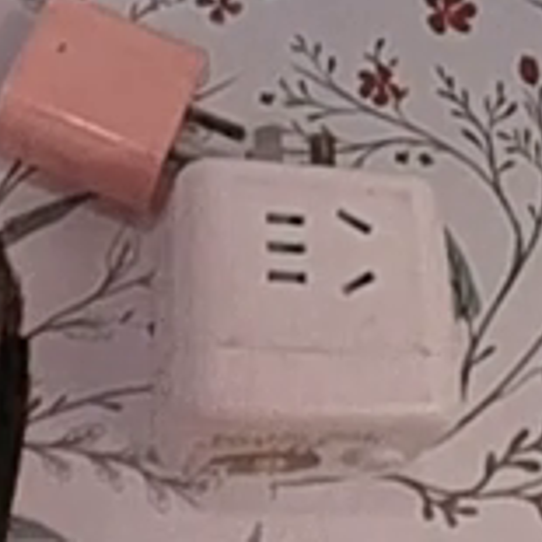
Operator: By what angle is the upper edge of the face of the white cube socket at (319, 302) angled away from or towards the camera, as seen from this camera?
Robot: away by 19°
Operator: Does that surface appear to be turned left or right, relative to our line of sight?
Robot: right
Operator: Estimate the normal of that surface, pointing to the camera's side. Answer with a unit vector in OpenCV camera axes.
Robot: (0.18, -0.34, -0.92)
